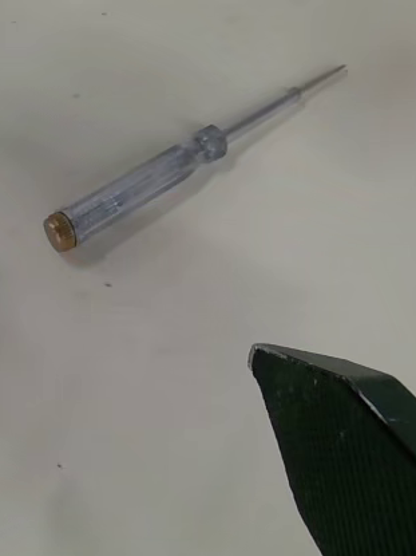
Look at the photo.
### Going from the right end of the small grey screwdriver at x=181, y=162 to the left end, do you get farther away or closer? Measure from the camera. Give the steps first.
Ends: left x=49, y=240; right x=344, y=65
Axis, right to left (right, down, forward): (-0.70, 0.49, -0.52)
Result: Closer.

